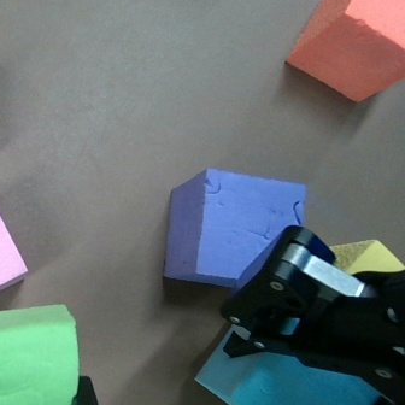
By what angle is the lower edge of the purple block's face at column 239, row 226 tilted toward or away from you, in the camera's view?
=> Toward by 11°.
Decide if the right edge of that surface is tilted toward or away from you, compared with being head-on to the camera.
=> Away.
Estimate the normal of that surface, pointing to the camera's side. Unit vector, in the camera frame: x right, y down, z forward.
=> (0.38, -0.22, -0.90)
